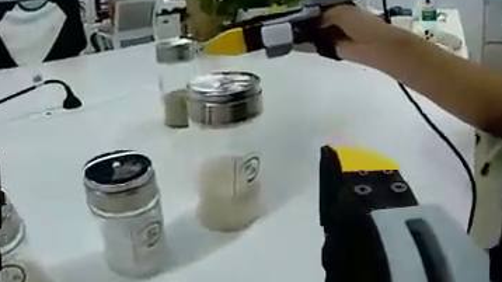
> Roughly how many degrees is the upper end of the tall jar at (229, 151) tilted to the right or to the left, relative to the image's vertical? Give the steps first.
Ends: upper (223, 71); lower (231, 231)
Result: Left by 3 deg.
